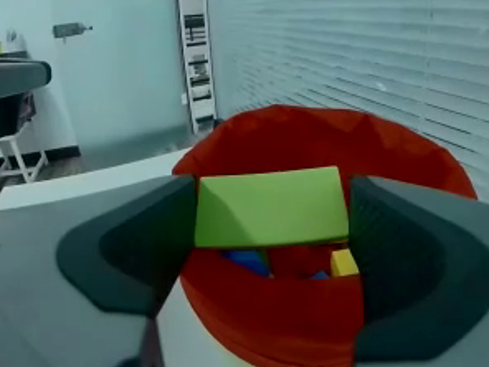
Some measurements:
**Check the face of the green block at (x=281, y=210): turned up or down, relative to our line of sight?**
Up

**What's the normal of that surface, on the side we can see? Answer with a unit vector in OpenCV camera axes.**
[-0.23, -0.25, -0.94]

